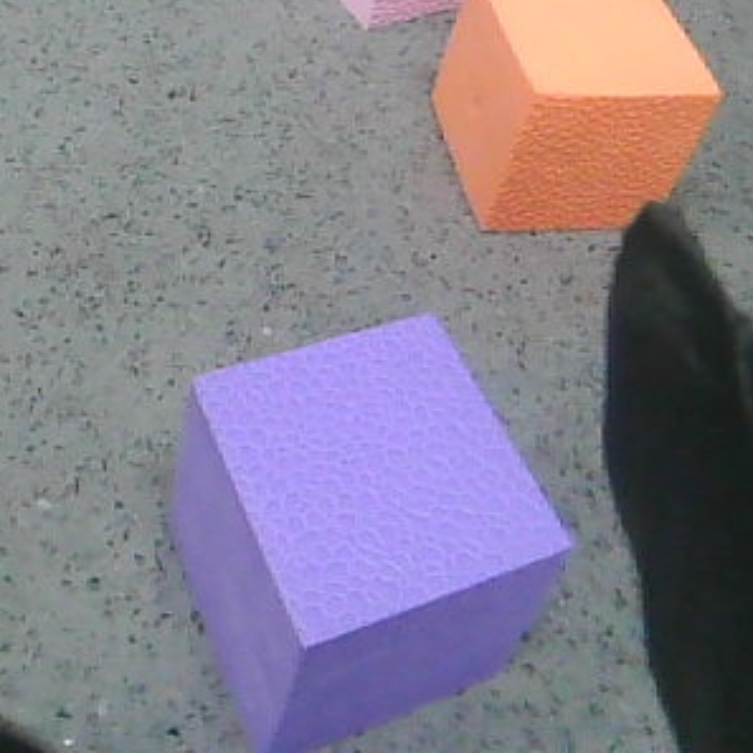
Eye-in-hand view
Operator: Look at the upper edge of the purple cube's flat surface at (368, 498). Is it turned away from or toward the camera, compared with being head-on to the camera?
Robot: away
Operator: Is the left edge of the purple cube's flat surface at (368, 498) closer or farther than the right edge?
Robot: closer
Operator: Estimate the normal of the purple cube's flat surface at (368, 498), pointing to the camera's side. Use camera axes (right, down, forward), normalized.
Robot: (0.19, -0.58, -0.79)
